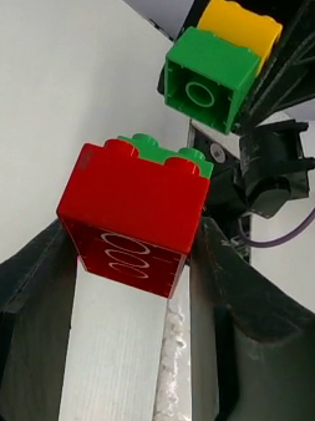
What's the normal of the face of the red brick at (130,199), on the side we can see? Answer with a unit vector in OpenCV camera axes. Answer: [0.05, -0.34, -0.94]
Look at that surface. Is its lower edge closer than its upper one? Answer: yes
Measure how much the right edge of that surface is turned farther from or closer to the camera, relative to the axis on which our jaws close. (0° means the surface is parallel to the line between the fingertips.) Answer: 1 degree farther from the camera
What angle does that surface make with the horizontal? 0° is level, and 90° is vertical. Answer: 40 degrees
